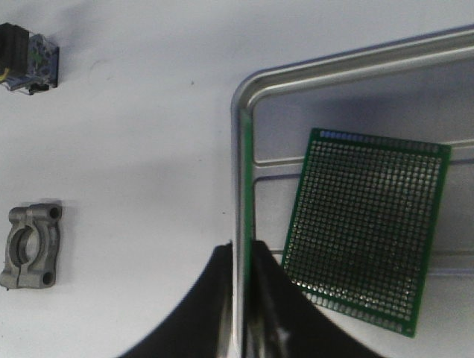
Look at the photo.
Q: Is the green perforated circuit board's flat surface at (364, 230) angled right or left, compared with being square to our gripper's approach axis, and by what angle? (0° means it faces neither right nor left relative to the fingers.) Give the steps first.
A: Normal (right, down, forward): [-0.40, -0.16, -0.90]
Fingers: [0.00, -0.37, 0.93]
Result: left by 26°
